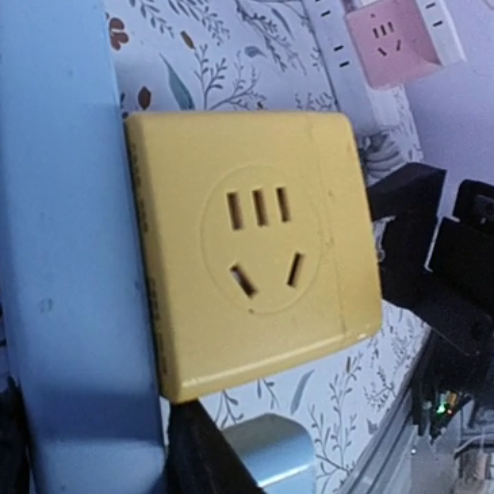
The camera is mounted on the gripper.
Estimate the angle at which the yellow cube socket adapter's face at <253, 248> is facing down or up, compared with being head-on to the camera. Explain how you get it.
Normal (right, down, forward): [0.57, -0.09, -0.82]
Result: Up by 6°
